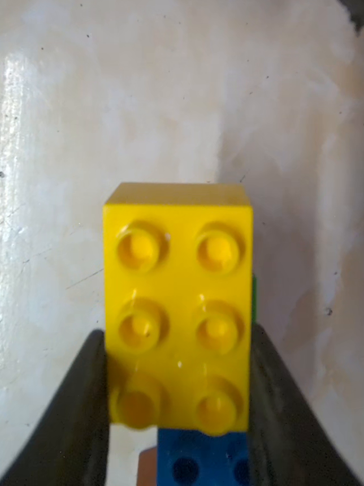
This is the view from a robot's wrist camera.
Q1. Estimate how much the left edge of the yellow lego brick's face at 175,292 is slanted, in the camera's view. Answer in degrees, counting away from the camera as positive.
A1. 4

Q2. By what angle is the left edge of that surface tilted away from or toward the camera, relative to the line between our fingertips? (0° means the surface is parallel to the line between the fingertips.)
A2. 3° away

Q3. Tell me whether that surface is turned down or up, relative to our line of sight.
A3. down

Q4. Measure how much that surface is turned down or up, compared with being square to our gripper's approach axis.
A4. 25° up

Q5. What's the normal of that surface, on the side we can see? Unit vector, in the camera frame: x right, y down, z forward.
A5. x=-0.05, y=0.28, z=-0.96

